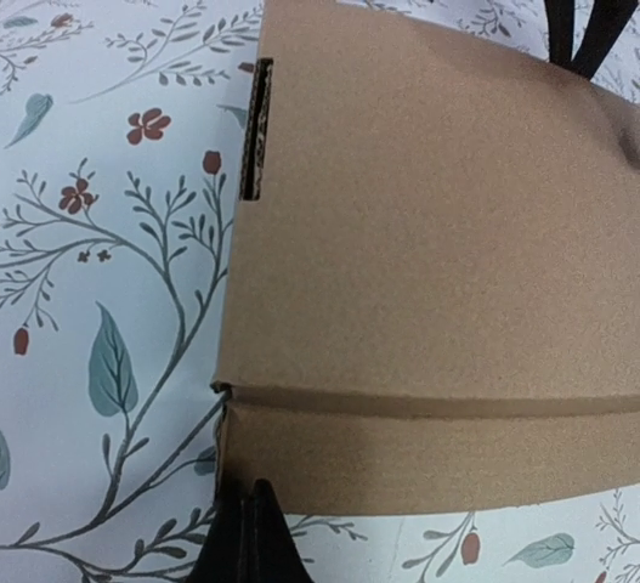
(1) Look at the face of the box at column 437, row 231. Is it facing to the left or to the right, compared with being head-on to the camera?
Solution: Right
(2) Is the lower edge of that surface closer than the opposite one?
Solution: Yes
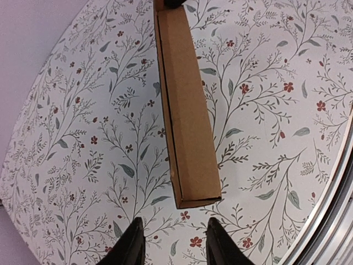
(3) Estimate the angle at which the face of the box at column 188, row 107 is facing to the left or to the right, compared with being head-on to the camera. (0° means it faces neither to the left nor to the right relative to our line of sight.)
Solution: Left by 1°
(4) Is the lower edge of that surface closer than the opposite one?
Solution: Yes
